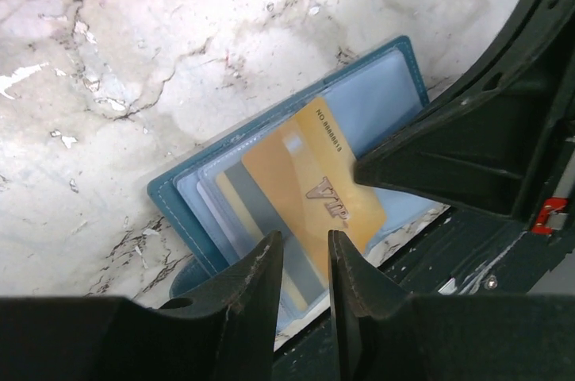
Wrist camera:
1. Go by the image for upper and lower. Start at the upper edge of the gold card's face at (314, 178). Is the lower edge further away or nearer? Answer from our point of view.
Further away
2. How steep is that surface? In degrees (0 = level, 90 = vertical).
2°
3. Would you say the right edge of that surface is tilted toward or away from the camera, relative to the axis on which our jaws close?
Away
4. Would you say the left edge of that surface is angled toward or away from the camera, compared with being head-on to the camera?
Toward
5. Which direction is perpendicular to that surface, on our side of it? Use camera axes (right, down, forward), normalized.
(0.32, 0.17, -0.93)
